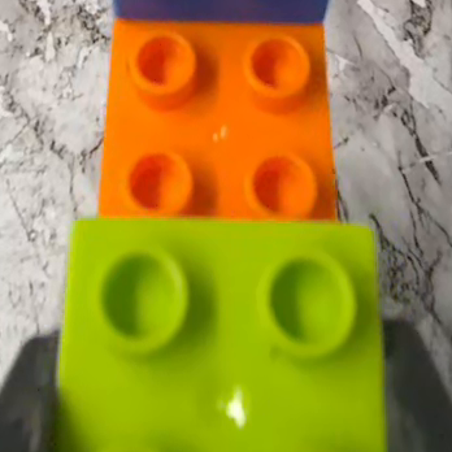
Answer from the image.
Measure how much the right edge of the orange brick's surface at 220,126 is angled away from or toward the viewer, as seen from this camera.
Toward the viewer by 3 degrees.
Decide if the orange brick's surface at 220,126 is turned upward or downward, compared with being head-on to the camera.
Upward.
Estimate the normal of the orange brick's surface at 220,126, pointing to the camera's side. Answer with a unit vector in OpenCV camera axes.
[-0.04, -0.28, -0.96]
